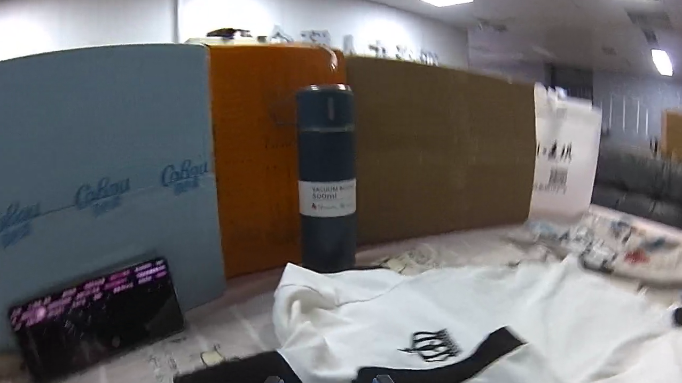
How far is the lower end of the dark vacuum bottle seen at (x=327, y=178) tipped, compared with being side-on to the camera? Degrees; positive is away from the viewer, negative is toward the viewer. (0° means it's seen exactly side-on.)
9
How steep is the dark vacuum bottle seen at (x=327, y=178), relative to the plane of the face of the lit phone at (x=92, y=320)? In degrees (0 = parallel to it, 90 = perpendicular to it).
17 deg
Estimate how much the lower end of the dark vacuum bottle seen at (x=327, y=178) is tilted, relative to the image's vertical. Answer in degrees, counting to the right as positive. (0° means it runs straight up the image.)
3
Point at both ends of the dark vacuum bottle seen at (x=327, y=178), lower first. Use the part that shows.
(x=331, y=272) and (x=322, y=84)
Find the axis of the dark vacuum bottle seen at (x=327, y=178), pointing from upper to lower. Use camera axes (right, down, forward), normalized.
x=0.04, y=0.98, z=0.18
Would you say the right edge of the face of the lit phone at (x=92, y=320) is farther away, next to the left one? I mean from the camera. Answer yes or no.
yes
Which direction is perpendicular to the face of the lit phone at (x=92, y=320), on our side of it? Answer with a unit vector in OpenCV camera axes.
x=0.71, y=-0.21, z=-0.67
